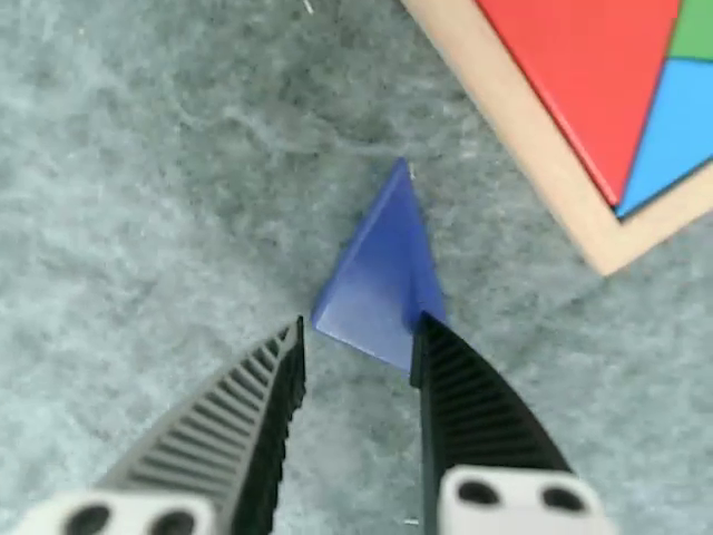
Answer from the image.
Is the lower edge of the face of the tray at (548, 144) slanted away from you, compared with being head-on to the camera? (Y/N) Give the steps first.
Normal (right, down, forward): [0.06, 0.41, -0.91]
Result: Y
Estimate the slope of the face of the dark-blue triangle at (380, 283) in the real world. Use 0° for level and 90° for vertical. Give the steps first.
Normal (right, down, forward): [0.08, 0.36, -0.93]
Up: [0.01, 0.41, -0.91]
Result: 5 degrees
